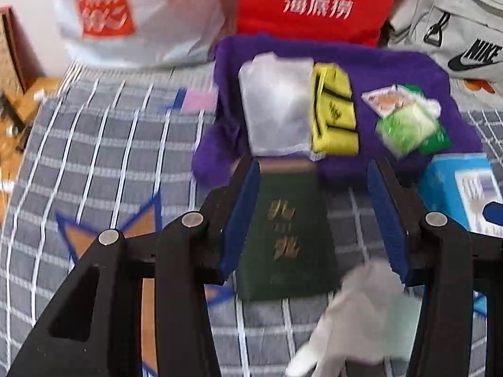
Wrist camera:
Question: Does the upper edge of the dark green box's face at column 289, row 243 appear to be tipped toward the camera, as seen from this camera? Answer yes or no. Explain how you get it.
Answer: Normal (right, down, forward): [0.03, -0.42, -0.91]
Result: no

